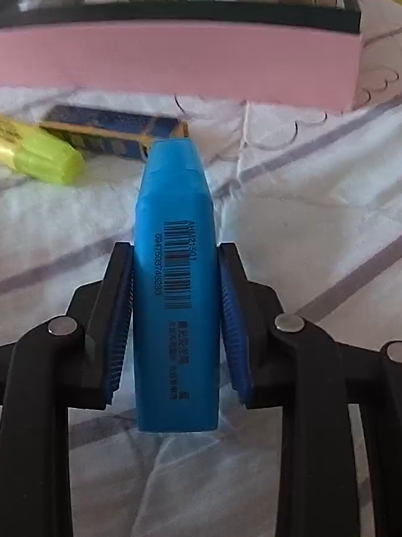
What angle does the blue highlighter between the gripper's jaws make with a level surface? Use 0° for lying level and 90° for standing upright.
14 degrees
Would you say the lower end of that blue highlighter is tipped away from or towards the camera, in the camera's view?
Towards the camera
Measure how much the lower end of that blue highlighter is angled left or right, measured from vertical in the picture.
Right by 3 degrees
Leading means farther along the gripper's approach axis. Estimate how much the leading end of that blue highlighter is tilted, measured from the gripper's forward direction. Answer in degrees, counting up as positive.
41
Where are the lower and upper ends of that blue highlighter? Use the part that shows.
(182,431) and (168,139)
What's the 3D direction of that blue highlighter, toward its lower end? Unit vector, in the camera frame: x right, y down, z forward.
(0.08, 0.95, -0.30)
